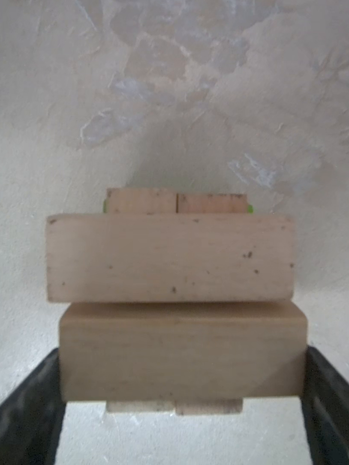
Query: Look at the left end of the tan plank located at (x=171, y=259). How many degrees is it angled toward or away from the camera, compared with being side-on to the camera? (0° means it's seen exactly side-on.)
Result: 0 degrees.
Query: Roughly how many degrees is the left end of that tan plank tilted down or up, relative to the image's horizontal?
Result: 1 degree down.
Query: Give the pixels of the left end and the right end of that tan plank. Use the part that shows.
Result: (x=43, y=260) and (x=295, y=258)
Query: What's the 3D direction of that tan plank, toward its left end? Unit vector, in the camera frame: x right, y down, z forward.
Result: (-1.00, 0.01, -0.01)
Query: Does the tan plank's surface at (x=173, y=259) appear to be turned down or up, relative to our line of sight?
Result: Down.
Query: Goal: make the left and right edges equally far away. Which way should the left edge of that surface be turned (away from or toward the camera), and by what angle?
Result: 0 degrees.
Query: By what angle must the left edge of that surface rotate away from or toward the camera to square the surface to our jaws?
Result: Turn it 2 degrees away from the camera.
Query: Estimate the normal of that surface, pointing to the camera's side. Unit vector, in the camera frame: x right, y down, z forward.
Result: (0.01, 0.11, -0.99)
